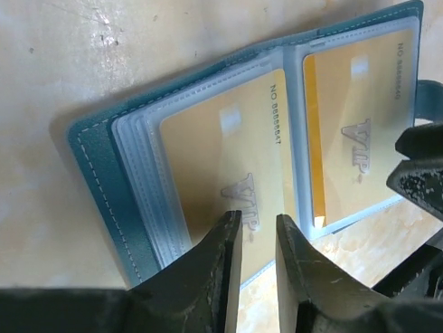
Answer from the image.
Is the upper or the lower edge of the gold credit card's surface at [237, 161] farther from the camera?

Lower.

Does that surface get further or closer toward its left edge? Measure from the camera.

Closer.

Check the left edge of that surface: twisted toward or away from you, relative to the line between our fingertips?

Toward.

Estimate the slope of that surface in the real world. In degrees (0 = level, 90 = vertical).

2°.

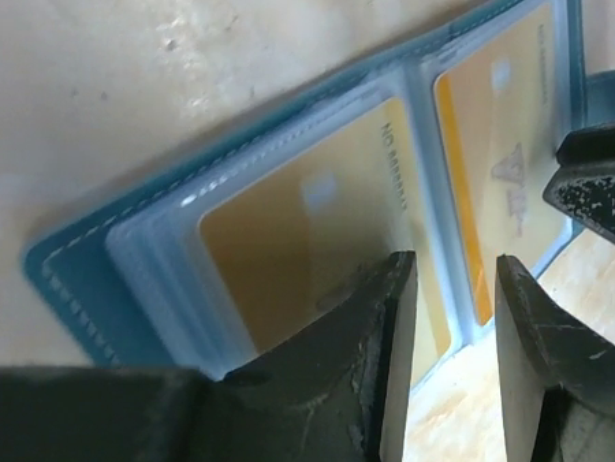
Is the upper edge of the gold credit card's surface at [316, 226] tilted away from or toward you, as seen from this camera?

Toward.

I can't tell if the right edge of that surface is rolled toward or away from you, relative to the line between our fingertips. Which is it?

Away.

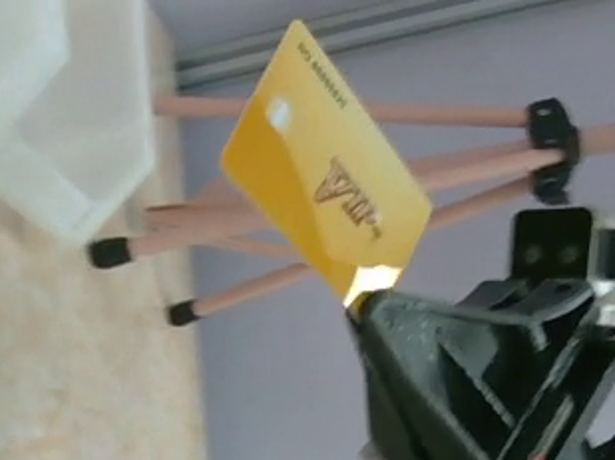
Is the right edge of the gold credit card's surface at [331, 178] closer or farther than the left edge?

Farther.

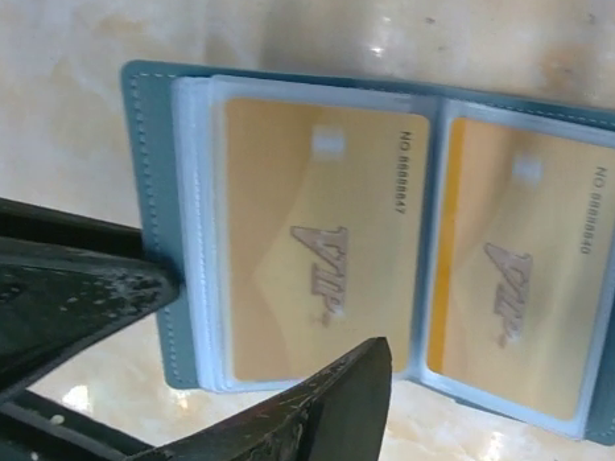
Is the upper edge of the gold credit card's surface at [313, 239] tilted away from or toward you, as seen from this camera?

Toward.

